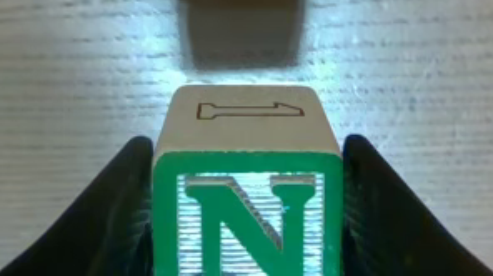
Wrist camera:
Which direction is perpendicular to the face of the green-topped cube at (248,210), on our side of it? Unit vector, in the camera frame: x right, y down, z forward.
x=0.01, y=0.37, z=-0.93
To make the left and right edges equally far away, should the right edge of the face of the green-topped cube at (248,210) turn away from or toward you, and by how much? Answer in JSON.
{"turn": "toward", "degrees": 1}
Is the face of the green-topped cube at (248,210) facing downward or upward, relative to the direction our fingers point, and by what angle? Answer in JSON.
{"direction": "up", "degrees": 21}
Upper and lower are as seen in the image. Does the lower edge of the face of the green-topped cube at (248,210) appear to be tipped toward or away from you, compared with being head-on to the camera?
Away
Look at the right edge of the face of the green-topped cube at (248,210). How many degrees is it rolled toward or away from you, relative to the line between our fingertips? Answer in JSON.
{"direction": "none", "degrees": 0}
